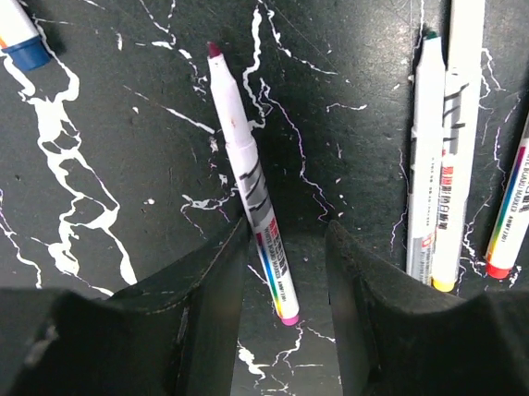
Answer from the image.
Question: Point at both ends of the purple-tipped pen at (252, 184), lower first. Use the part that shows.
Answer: (293, 324) and (210, 42)

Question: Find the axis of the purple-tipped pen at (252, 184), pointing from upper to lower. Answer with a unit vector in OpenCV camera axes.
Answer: x=0.22, y=0.78, z=0.59

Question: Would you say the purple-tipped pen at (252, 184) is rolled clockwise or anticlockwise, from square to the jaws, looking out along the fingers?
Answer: anticlockwise

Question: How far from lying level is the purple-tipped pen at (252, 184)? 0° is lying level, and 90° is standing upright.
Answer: 0°

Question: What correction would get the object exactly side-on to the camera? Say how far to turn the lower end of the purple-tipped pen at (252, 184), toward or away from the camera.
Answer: turn it 40° toward the camera

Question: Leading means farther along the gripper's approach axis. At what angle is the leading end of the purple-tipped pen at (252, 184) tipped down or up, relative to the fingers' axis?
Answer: 75° up

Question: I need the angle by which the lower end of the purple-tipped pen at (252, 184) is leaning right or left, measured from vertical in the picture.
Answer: 16° right

